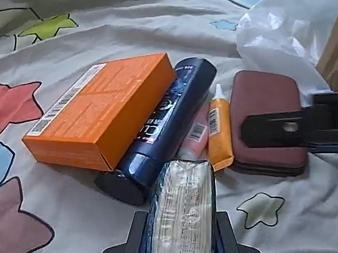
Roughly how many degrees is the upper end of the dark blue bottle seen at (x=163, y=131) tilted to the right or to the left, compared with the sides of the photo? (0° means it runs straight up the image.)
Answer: right by 30 degrees
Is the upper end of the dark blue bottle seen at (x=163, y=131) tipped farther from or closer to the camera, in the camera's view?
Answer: farther
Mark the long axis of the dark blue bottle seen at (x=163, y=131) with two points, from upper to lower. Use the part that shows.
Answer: (x=205, y=59) and (x=121, y=203)
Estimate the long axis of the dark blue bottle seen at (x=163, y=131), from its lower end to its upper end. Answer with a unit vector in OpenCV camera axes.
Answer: [0.40, -0.70, 0.59]
